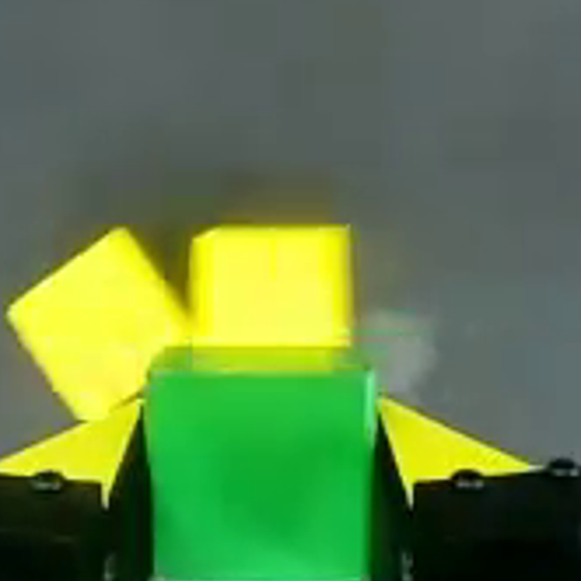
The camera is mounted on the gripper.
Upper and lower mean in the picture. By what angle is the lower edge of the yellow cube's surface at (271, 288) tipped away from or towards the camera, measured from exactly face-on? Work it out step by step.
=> Normal (right, down, forward): [0.08, -0.03, -1.00]
Result: Towards by 2 degrees
